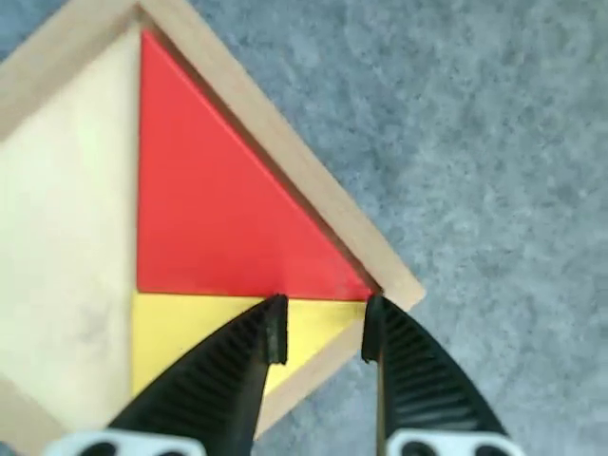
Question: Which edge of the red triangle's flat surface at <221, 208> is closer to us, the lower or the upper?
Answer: upper

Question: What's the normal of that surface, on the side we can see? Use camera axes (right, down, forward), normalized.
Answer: x=0.05, y=0.21, z=-0.98

